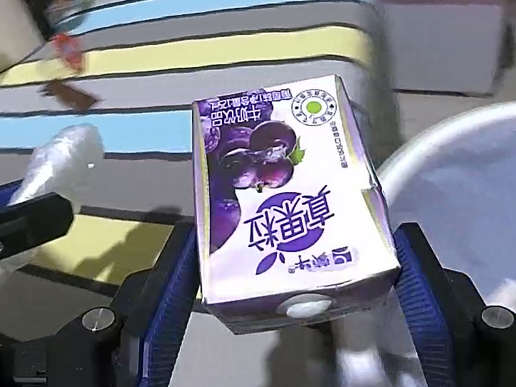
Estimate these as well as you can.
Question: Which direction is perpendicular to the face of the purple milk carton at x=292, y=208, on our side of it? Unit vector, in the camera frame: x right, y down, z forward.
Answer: (-0.12, -0.49, -0.86)

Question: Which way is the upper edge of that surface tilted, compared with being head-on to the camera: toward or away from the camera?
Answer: Away.

